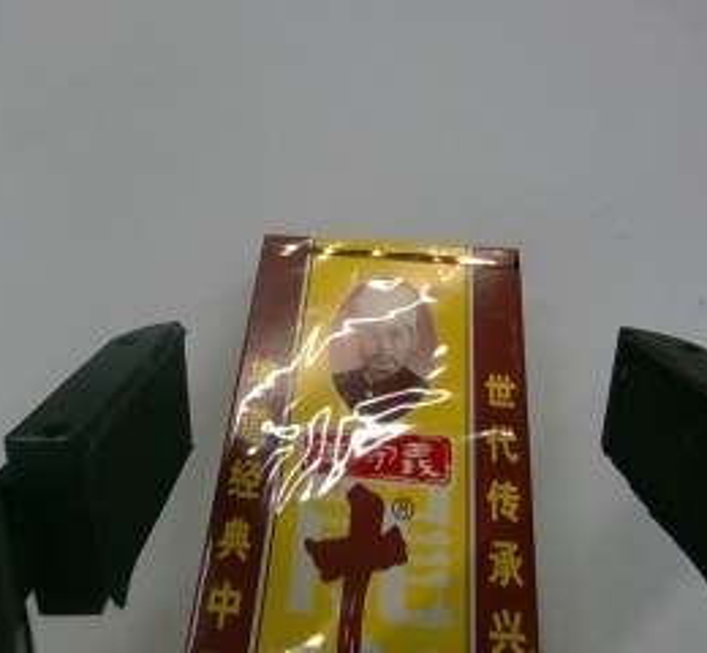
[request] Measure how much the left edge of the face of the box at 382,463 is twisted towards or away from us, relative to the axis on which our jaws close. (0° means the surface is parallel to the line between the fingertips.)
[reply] 1 degree away
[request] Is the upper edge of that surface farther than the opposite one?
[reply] yes
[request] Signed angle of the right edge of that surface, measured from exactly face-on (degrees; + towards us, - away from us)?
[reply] -3
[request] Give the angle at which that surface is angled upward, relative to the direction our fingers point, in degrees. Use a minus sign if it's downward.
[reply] 45
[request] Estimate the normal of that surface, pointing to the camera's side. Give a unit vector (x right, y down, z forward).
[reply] (0.00, -0.47, -0.88)
